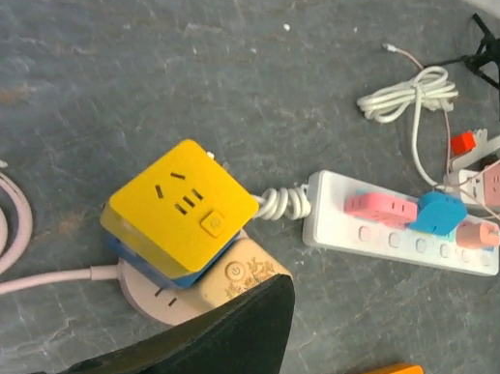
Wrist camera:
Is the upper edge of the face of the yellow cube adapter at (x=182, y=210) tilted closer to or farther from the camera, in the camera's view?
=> Farther.
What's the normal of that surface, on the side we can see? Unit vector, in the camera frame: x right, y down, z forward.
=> x=0.30, y=-0.23, z=-0.92
